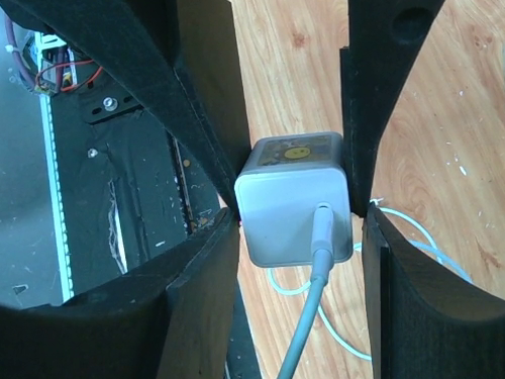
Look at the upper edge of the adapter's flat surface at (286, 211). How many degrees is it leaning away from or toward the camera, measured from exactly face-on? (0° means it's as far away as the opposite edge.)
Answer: Toward the camera by 26 deg.
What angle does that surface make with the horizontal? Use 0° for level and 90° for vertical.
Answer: 36 deg.
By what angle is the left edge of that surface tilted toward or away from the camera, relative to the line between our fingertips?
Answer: 0 deg.
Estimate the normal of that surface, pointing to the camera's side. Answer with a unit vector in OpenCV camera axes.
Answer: [-0.14, 0.39, -0.91]
